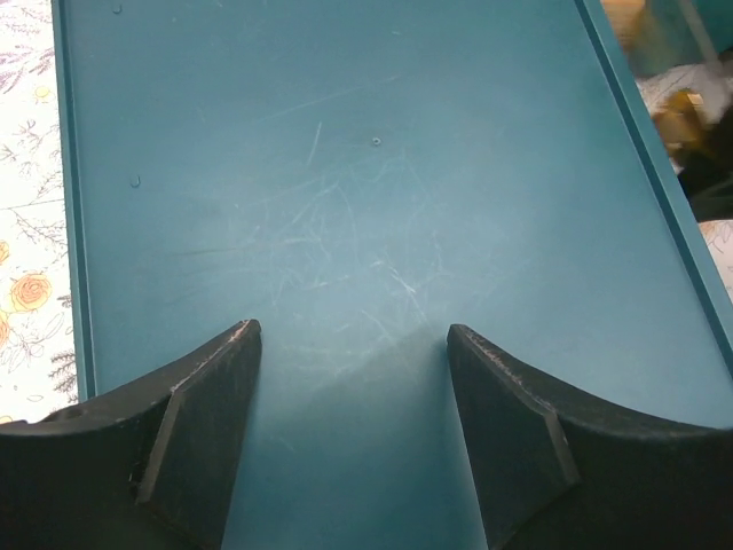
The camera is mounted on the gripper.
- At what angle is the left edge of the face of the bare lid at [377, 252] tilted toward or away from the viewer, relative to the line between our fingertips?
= 3 deg toward the viewer
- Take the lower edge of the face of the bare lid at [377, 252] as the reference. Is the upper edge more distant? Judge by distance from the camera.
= yes
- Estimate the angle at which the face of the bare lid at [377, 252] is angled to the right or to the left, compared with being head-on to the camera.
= 6 deg to the right
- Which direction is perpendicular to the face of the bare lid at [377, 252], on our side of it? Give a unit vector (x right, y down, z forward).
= (0.07, -0.27, -0.96)
